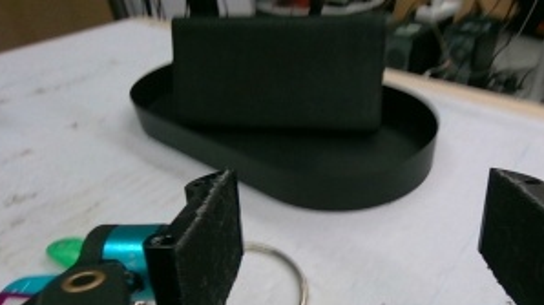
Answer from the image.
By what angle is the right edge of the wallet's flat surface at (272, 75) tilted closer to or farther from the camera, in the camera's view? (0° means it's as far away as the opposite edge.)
17° closer
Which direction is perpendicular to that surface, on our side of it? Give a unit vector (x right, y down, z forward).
x=-0.30, y=0.00, z=-0.96
